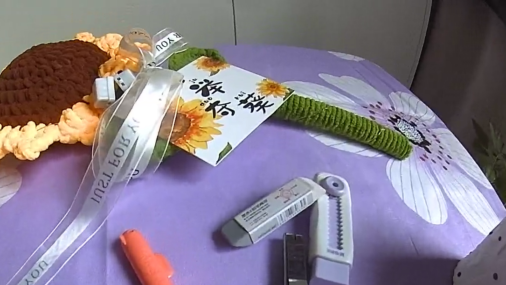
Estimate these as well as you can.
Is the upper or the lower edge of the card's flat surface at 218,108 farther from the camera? The upper edge.
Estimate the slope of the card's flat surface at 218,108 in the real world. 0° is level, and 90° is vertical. 10 degrees.
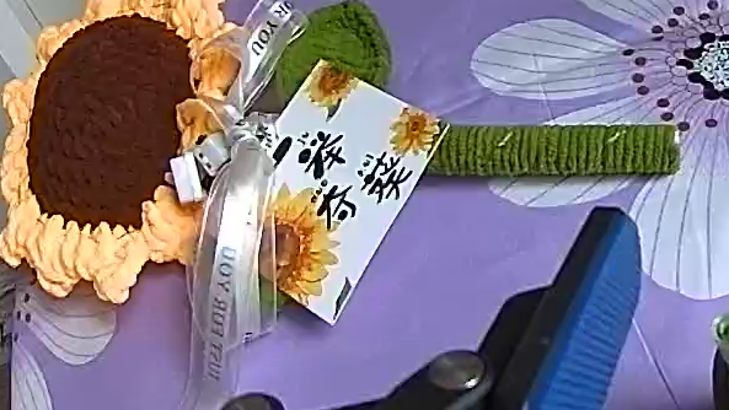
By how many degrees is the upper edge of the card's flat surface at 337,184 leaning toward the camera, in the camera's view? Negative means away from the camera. -27
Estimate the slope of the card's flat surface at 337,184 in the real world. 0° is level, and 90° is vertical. 10 degrees.
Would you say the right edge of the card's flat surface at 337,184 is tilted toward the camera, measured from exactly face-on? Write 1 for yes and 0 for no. 1
